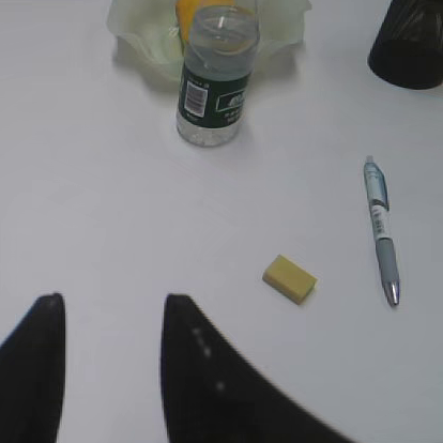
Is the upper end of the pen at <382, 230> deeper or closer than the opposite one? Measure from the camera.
Deeper.
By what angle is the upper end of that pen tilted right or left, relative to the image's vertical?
Left by 9 degrees.
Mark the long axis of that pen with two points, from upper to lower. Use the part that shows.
<371, 156> and <393, 306>
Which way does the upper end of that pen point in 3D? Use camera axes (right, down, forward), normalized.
(0.08, -0.78, 0.62)
